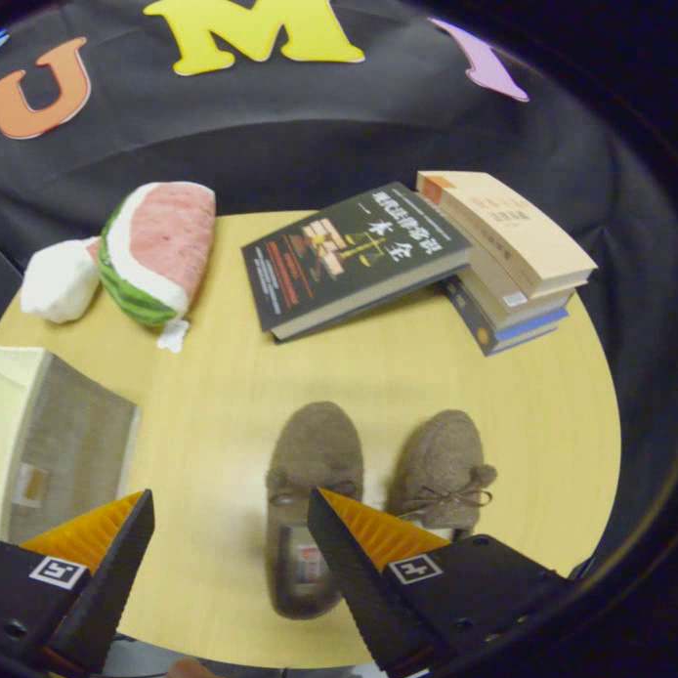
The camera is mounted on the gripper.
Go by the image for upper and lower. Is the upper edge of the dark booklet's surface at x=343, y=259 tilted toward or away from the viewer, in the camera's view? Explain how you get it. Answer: Normal (right, down, forward): x=-0.24, y=-0.41, z=-0.88
Result: away from the viewer
